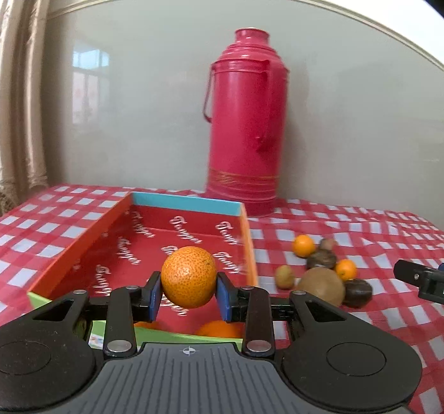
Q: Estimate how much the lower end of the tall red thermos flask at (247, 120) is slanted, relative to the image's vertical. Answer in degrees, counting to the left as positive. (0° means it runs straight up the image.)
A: 4
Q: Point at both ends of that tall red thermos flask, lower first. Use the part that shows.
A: (238, 214) and (250, 28)
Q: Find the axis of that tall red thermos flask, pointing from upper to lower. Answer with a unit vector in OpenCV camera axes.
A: x=-0.08, y=0.92, z=0.38
